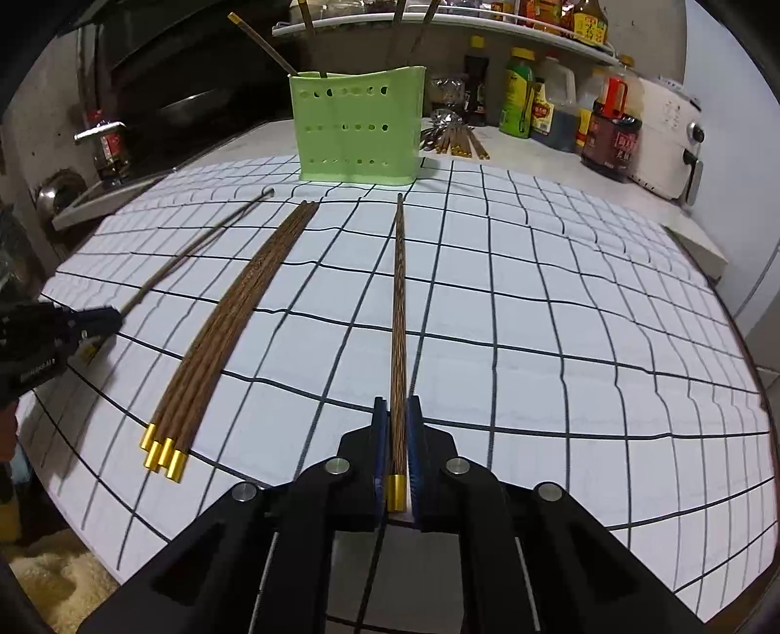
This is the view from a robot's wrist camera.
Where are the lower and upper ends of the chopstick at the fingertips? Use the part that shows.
[397, 511] and [399, 192]
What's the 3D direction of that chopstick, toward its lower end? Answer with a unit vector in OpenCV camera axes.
[-0.02, 0.72, -0.69]
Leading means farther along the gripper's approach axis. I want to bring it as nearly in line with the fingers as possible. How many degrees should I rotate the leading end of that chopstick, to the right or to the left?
turn it left by 1°
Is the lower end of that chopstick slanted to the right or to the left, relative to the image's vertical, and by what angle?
0°
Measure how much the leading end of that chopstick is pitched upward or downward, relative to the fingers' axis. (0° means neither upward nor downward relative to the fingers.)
up by 34°
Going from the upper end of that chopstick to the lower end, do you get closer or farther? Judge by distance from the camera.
closer
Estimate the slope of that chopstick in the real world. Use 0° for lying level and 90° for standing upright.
1°
